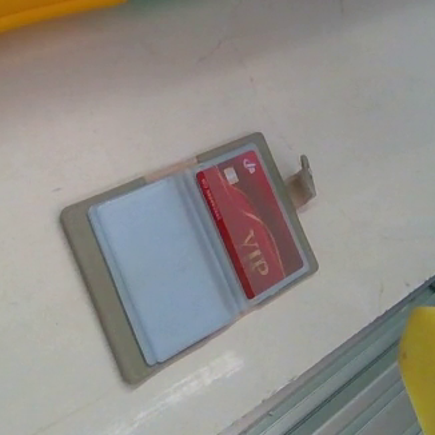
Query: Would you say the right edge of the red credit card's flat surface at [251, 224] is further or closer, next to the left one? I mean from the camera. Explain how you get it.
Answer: Normal (right, down, forward): [0.58, -0.16, -0.80]
Result: further
